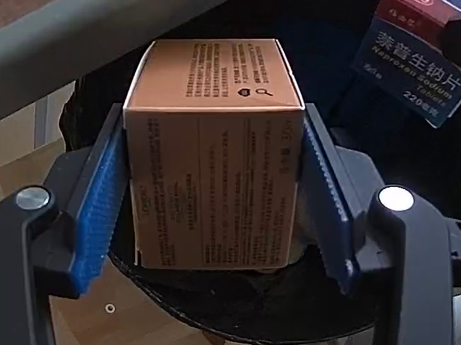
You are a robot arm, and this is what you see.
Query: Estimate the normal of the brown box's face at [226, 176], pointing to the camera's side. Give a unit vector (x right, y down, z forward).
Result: x=0.05, y=0.56, z=-0.83
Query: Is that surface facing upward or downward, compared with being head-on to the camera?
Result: downward
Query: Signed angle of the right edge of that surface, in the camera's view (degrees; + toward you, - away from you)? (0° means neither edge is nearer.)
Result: -3
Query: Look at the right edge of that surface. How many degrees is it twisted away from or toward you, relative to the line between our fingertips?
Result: 0°
